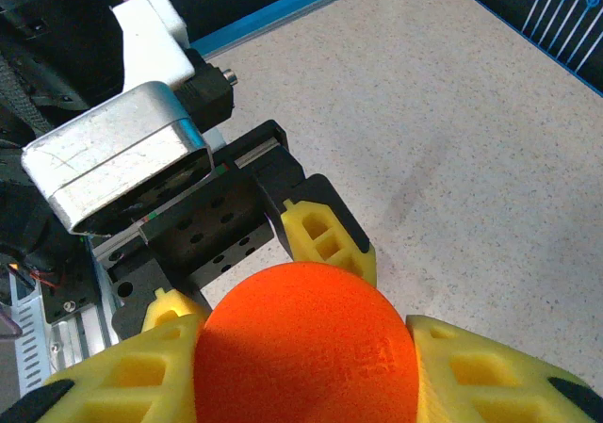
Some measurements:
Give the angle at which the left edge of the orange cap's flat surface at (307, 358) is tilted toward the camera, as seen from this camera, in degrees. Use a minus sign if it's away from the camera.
0
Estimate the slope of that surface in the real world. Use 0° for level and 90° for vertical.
7°
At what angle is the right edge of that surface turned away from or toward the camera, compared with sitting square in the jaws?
0°
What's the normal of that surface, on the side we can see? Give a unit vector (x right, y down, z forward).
[-0.02, -0.42, -0.91]
